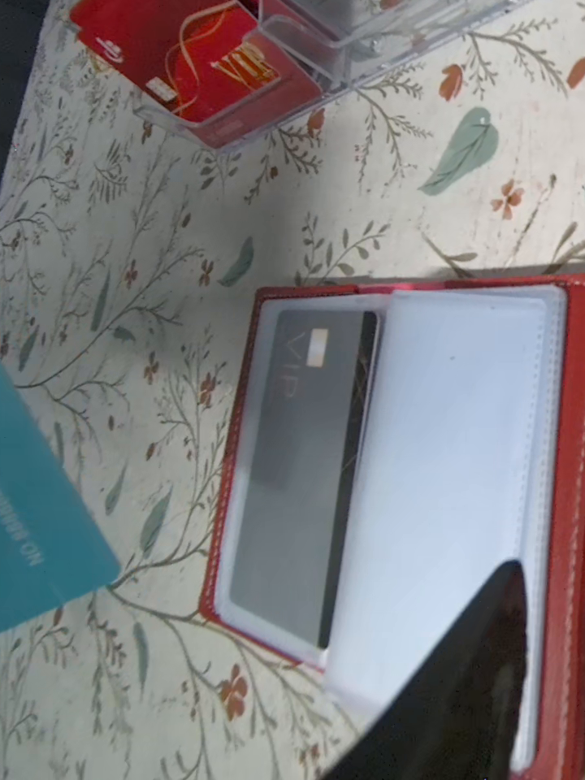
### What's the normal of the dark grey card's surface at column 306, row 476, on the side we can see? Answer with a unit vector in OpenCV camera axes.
x=-0.89, y=-0.07, z=-0.45

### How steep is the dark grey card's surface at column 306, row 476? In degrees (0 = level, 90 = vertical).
1 degree

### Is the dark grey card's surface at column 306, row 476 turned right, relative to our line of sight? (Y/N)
N

